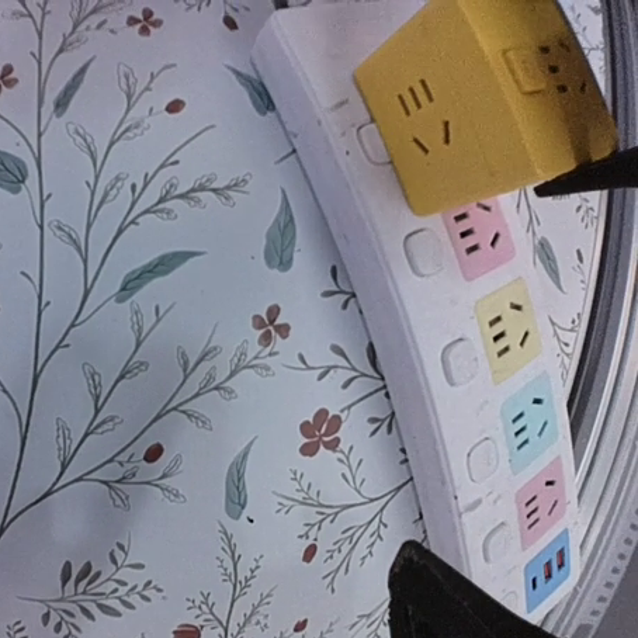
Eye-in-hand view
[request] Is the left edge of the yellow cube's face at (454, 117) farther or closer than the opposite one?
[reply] farther
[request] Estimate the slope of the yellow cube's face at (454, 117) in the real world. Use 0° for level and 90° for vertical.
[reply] 88°
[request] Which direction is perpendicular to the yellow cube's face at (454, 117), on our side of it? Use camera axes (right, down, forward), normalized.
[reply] (-0.82, 0.38, -0.43)
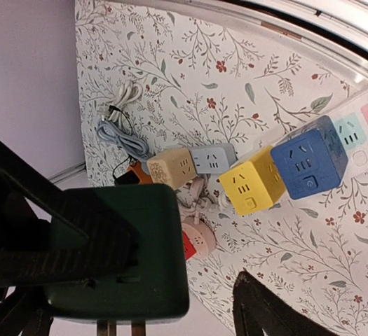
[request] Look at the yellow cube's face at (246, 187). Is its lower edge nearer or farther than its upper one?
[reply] farther
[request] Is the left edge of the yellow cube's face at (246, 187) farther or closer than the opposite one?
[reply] farther
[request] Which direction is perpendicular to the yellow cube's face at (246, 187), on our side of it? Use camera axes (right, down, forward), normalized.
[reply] (-0.69, 0.36, -0.63)
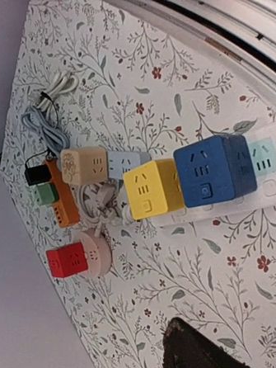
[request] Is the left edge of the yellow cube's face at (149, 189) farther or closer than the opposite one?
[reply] farther
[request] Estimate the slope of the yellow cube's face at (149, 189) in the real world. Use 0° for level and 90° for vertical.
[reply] 2°
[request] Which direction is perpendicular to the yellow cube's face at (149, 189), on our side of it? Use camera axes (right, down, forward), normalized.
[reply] (-0.70, 0.12, -0.70)
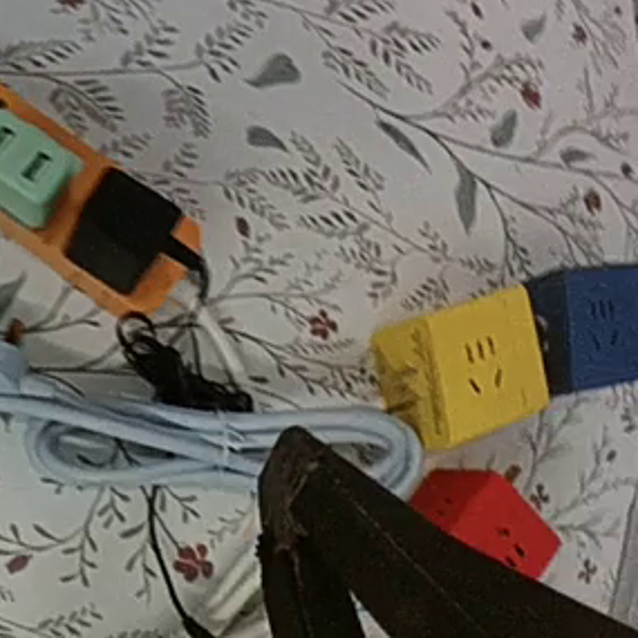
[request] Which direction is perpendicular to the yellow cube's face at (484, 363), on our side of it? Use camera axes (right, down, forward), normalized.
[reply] (0.38, -0.14, -0.91)
